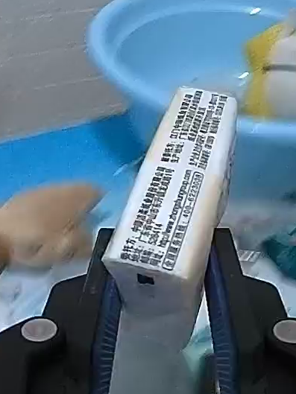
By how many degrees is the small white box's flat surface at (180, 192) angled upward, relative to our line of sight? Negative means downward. 32
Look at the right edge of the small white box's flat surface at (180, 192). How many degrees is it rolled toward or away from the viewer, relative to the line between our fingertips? away by 2 degrees
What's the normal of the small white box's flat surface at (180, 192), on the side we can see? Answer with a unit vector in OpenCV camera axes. x=0.02, y=-0.53, z=-0.85
